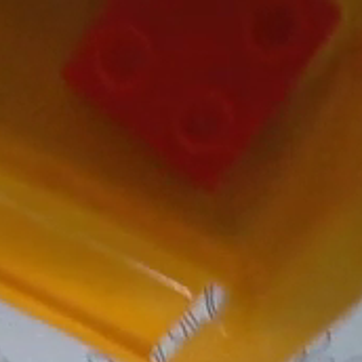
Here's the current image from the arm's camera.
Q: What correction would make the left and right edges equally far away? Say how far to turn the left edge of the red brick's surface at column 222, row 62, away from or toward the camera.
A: Turn it away from the camera by 5°
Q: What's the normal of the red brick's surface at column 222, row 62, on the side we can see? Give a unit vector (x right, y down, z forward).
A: [0.05, 0.01, -1.00]
